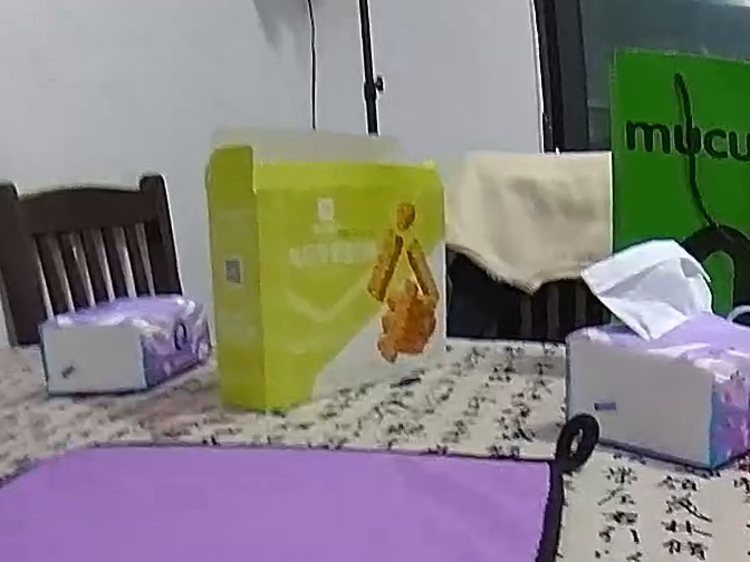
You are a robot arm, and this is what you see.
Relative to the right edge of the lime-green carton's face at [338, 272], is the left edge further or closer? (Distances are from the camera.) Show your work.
Normal (right, down, forward): x=0.77, y=0.06, z=-0.63
Result: Closer.

